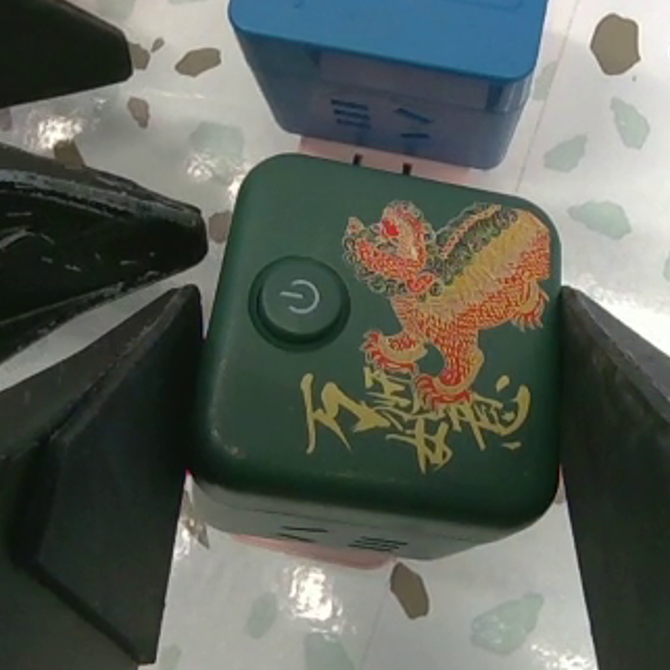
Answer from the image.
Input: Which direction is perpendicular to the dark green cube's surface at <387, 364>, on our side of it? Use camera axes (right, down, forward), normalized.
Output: [0.13, -0.28, -0.95]
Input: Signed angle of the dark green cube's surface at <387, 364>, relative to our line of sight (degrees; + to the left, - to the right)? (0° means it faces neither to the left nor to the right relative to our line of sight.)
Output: -11
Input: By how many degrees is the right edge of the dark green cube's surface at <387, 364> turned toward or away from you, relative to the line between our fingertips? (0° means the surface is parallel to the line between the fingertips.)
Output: 11° away from me
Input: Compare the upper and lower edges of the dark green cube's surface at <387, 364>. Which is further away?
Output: The upper edge
